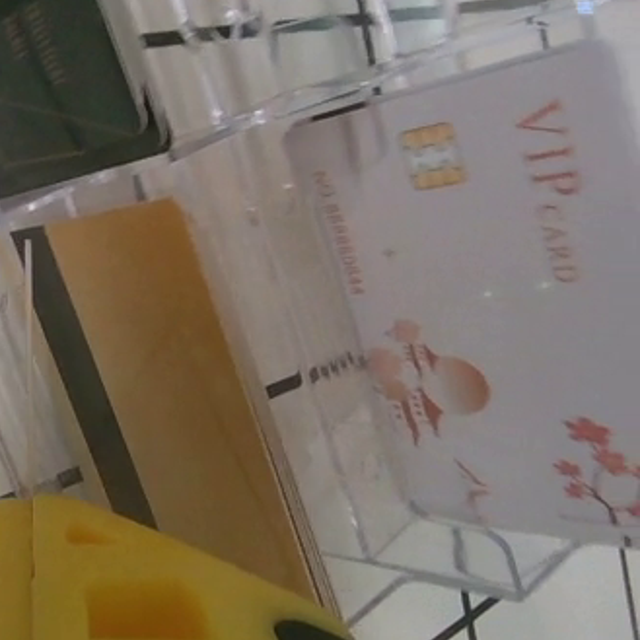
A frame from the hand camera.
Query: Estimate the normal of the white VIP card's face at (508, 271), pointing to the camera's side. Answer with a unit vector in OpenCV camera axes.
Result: (-0.46, 0.29, -0.84)
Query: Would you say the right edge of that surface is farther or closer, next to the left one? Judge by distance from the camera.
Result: closer
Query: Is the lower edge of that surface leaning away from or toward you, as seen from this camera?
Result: away
